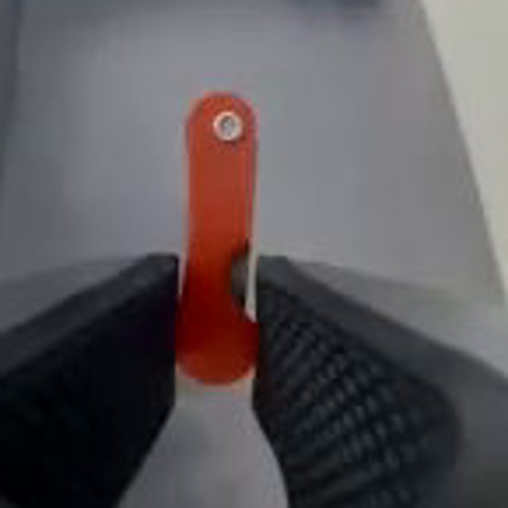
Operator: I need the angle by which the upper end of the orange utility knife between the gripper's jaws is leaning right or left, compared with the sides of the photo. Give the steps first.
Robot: Ends: upper (x=226, y=92); lower (x=212, y=384)
Result: Right by 3 deg
